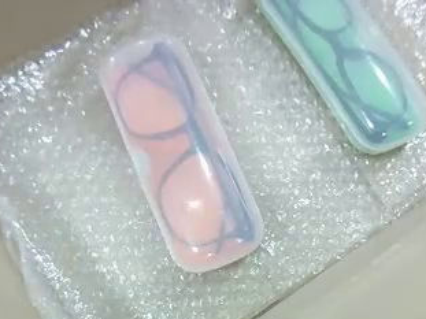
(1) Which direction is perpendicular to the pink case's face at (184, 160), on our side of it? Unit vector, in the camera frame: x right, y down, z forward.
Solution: [0.00, -0.25, -0.97]
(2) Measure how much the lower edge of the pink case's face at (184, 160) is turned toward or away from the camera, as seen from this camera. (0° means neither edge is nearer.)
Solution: 15° toward the camera.
